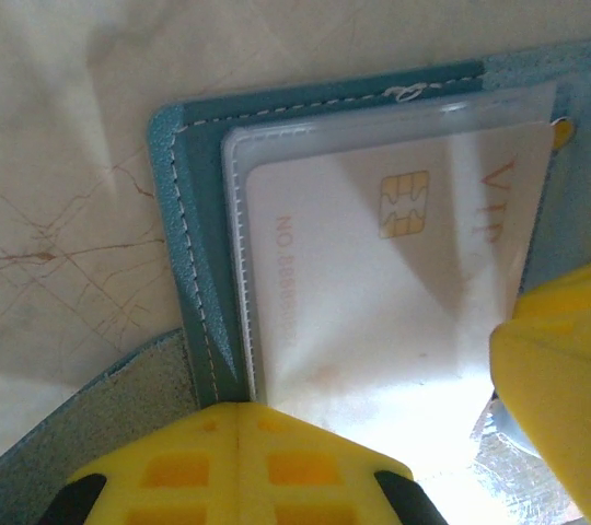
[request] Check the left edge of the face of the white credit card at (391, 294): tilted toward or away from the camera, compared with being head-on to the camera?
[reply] toward the camera
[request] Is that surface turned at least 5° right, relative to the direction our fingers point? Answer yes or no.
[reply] yes
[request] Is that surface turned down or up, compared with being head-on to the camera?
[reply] down
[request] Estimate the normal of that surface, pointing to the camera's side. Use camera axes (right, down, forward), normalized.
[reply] x=0.37, y=0.41, z=-0.83
